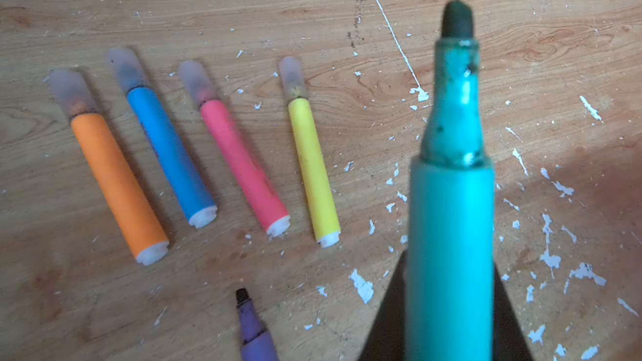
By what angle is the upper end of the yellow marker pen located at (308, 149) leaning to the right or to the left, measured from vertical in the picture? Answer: 13° left.
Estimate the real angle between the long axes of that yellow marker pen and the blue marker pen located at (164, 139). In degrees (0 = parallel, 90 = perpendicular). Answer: 19°.
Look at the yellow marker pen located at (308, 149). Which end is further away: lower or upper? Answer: Upper.
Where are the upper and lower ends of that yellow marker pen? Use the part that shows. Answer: (288, 56) and (330, 246)
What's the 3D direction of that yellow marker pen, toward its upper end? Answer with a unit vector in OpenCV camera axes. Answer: [-0.26, -0.93, 0.26]
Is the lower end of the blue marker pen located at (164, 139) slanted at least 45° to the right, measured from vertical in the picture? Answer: No.
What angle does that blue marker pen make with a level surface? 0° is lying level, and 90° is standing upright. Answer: 1°.
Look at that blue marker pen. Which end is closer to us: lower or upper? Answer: Lower.
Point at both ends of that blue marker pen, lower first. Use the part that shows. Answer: (208, 223) and (116, 47)
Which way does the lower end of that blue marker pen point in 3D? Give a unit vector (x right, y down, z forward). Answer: [0.55, 0.80, -0.24]
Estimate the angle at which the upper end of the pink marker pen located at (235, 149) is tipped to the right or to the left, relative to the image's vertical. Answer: 30° left.
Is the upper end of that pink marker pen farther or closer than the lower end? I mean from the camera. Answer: Farther.
